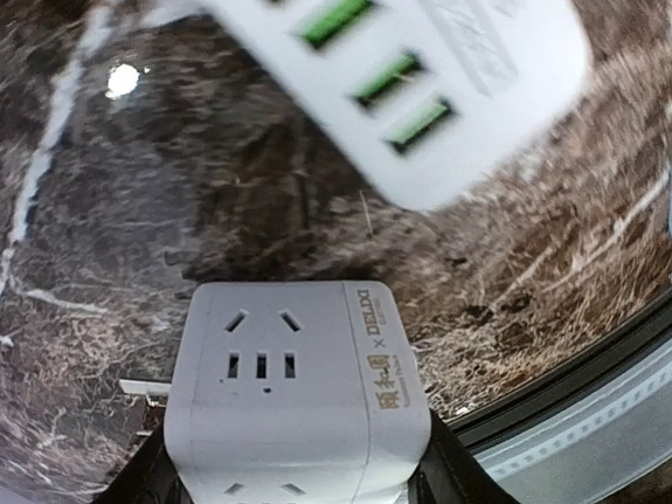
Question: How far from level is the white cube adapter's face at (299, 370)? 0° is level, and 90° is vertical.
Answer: 88°.

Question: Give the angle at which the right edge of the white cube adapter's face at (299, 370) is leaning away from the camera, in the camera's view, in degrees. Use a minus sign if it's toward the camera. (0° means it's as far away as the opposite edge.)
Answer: 4

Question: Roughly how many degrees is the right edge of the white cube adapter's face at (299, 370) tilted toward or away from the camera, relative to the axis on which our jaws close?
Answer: Away by 3°.

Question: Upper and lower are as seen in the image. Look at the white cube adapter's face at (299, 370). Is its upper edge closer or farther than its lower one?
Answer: Farther.

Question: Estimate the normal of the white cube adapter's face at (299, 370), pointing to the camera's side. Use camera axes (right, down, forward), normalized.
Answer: [0.09, -0.82, -0.56]

